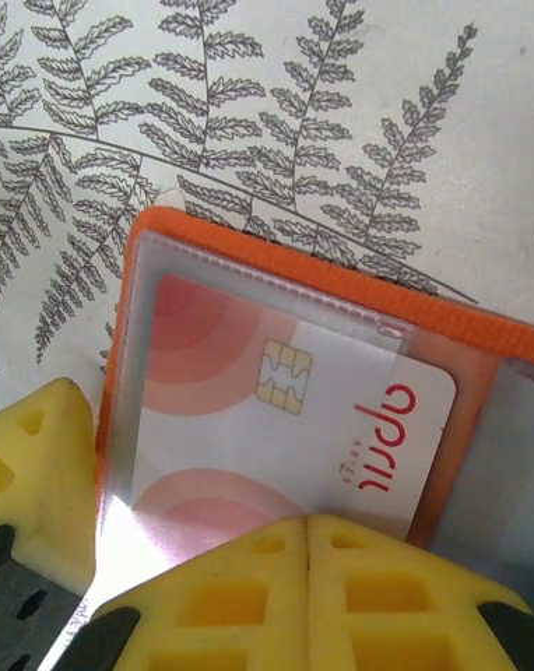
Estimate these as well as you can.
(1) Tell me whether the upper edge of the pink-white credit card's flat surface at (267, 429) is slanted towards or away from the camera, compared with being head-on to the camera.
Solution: towards the camera
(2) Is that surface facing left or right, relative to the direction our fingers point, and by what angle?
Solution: 27° left
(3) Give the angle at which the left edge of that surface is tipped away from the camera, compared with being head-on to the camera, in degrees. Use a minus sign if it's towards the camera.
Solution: 32
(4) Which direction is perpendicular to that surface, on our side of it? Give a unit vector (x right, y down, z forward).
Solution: (-0.50, 0.23, -0.83)
